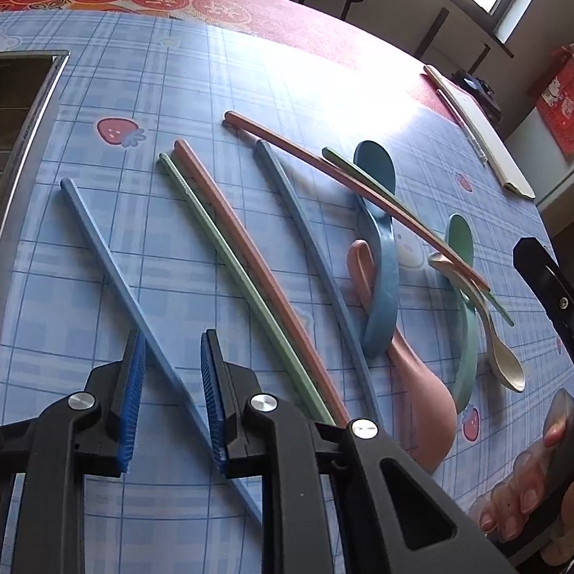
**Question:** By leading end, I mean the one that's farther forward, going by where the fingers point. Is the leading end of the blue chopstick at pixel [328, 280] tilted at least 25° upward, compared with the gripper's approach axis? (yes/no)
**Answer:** yes

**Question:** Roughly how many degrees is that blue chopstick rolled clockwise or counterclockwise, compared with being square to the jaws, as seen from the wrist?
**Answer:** 20° CCW

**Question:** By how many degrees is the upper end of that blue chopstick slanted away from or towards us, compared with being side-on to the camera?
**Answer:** 12° away

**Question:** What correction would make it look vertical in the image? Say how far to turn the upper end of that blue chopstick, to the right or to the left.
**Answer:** turn it 23° right

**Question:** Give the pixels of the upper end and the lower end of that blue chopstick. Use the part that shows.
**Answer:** [258, 140] and [379, 427]

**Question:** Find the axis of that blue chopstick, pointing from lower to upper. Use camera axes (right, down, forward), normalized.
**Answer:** (-0.37, -0.91, 0.20)

